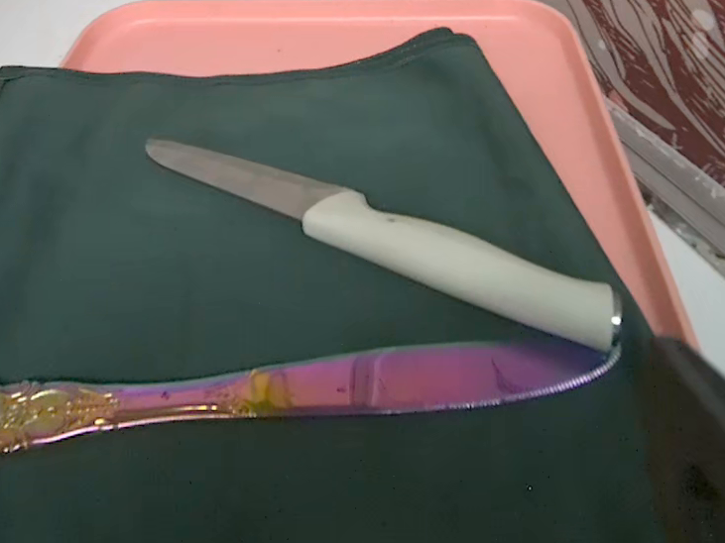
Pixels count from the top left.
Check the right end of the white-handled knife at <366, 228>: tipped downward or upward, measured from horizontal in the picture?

Down

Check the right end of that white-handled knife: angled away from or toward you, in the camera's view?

Toward

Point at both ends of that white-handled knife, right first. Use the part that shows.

<617, 330> and <148, 139>

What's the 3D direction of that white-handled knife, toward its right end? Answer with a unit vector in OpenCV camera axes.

(0.87, 0.33, -0.36)

